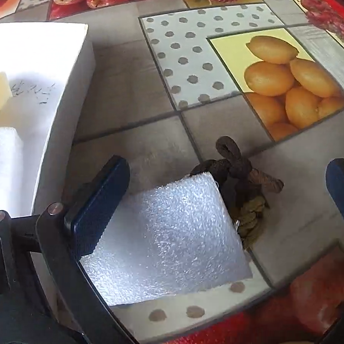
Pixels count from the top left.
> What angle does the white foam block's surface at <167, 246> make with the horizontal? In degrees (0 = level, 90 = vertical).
10 deg.
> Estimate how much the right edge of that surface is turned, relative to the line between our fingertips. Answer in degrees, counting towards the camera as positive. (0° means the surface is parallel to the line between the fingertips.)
-1
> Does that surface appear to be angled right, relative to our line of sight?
No.
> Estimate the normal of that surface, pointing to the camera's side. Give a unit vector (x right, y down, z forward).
[-0.18, -0.28, -0.94]
